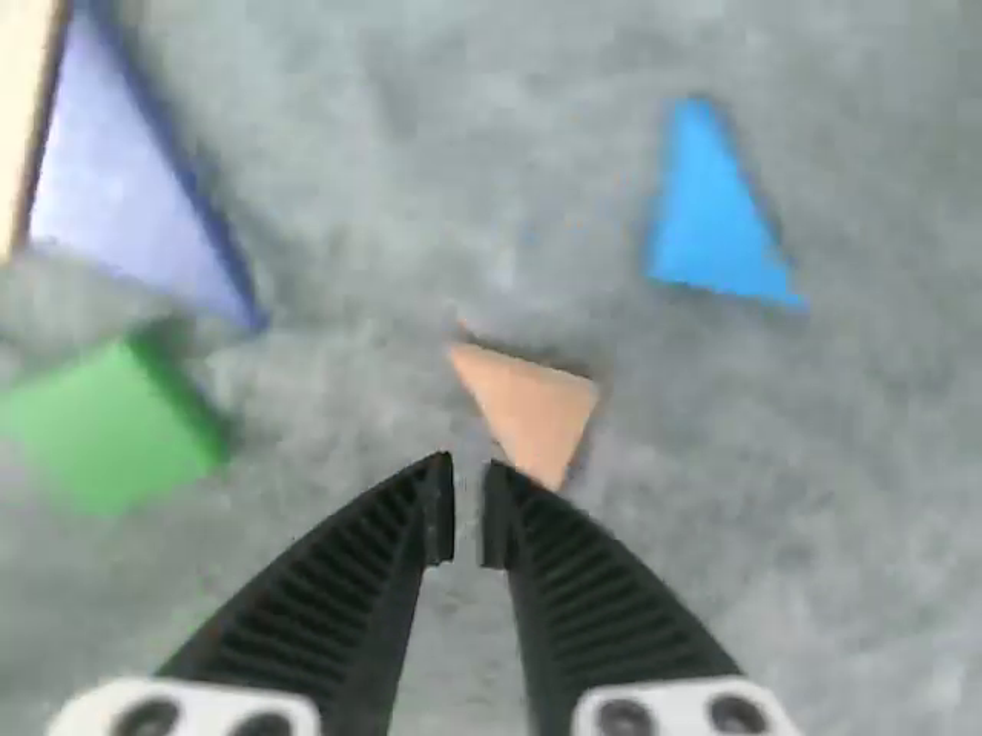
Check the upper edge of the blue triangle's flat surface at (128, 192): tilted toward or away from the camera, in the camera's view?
Toward the camera.
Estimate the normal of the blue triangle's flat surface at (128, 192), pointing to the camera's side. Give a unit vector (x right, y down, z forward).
x=0.05, y=0.42, z=-0.91
